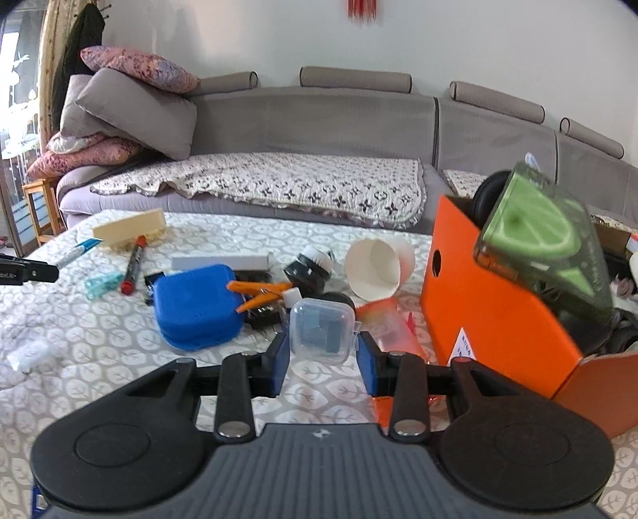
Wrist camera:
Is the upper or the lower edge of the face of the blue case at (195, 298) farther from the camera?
The upper edge
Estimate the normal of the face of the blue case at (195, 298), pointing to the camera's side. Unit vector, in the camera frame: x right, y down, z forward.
(0.16, -0.70, -0.69)
